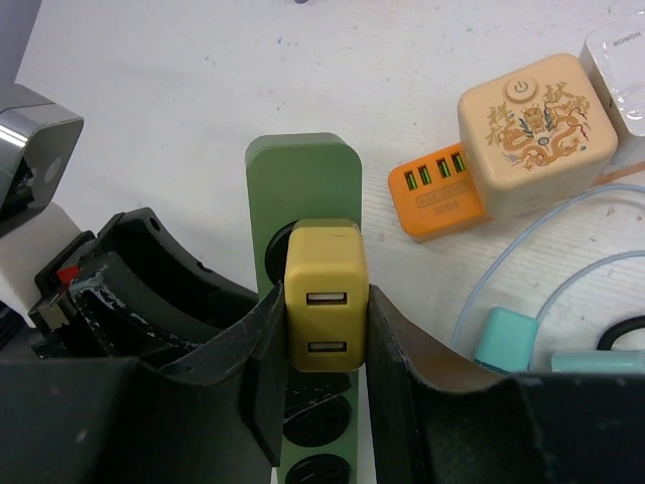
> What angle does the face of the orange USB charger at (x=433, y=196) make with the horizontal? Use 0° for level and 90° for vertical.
0°
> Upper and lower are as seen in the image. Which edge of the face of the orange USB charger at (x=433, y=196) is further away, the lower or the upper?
Upper
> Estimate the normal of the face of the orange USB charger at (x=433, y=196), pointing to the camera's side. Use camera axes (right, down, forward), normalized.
(-0.38, -0.14, -0.91)
